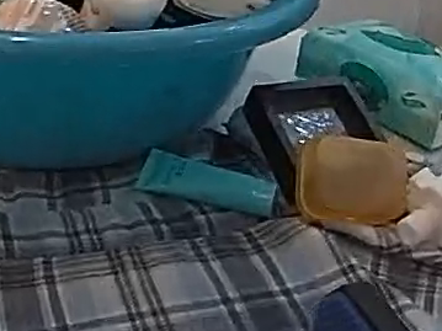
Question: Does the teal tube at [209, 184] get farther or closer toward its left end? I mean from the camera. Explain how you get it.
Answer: Ends: left [141, 167]; right [276, 201]
Axis, right to left (right, down, forward): x=-0.96, y=-0.24, z=0.16
Result: farther

